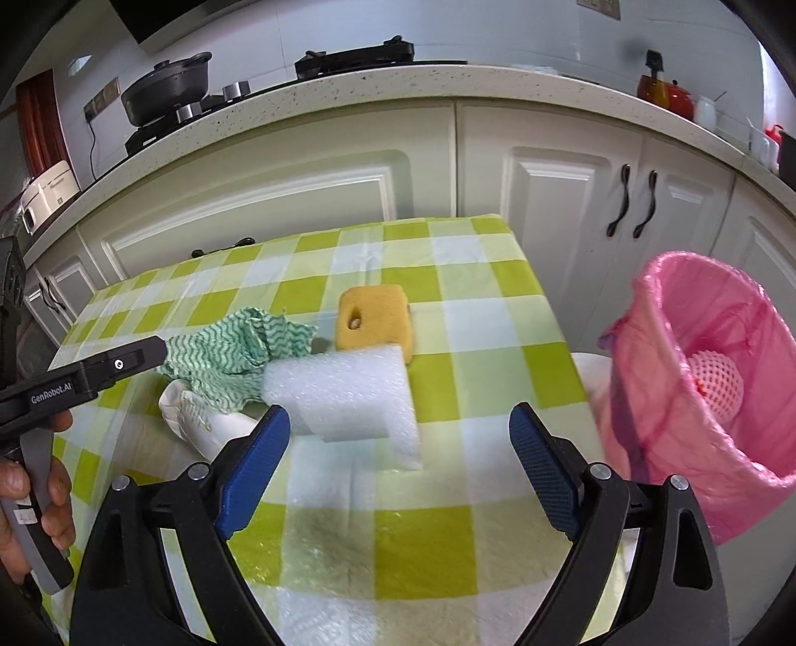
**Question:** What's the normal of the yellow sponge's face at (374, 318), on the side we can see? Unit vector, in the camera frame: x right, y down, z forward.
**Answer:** [-0.07, -0.63, -0.78]

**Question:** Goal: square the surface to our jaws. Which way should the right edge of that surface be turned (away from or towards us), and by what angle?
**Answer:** turn it away from us by 4°

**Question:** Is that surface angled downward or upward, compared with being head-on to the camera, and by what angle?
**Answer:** up by 40°

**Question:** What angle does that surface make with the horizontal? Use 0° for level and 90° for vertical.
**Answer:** 5°

